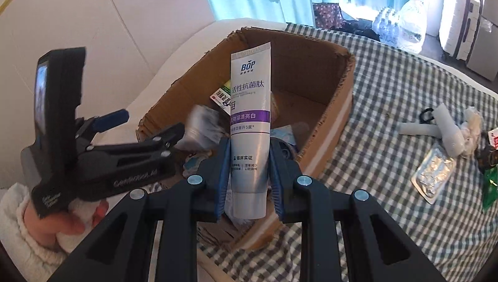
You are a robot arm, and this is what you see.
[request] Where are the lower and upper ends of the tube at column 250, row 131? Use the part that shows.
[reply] column 249, row 219 and column 251, row 42
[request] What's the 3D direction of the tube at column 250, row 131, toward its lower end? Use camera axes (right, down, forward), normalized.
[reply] [-0.01, 1.00, -0.07]
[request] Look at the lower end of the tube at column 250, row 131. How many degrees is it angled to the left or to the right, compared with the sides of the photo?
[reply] 1 degree left
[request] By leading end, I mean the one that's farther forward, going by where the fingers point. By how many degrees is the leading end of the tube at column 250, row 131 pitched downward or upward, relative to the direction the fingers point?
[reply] 57 degrees up
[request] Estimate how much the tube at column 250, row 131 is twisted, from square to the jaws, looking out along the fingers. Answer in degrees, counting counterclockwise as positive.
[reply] -1
